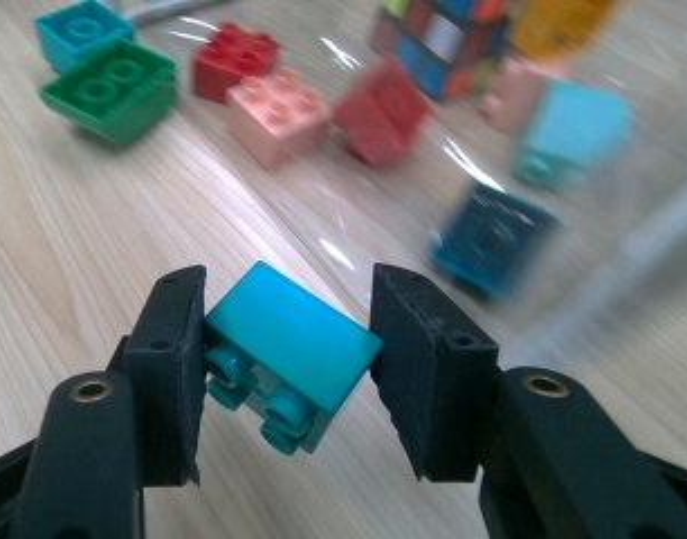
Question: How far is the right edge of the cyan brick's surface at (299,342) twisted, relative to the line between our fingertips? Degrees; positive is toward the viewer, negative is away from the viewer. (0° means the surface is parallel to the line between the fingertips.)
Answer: -3

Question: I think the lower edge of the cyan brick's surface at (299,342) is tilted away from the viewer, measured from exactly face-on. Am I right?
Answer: No.

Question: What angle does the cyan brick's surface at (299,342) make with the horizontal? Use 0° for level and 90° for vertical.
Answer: 3°.

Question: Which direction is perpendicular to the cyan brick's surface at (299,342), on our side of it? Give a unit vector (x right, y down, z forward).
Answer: x=0.23, y=-0.50, z=-0.83

